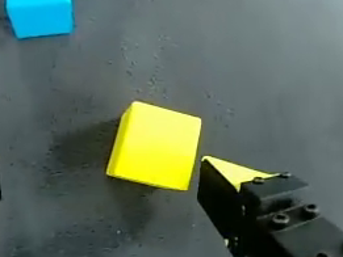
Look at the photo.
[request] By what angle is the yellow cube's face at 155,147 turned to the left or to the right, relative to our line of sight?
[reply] 15 degrees to the right
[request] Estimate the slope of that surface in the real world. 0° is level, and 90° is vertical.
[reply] 2 degrees
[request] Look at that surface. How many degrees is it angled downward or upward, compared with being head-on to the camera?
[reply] 4 degrees upward
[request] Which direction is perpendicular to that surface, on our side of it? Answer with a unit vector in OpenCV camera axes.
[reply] [0.31, -0.14, -0.94]
